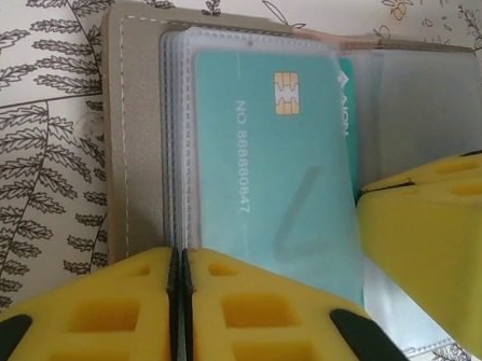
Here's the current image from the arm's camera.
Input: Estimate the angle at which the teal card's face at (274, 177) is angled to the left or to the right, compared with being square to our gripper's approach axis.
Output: Right by 31 deg
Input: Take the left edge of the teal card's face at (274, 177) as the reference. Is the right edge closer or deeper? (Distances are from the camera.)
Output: Deeper
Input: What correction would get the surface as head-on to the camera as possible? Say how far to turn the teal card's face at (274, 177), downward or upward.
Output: Turn it up by 5 deg
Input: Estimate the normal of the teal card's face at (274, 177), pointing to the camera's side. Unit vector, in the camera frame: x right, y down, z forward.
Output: [0.60, 0.08, -0.80]
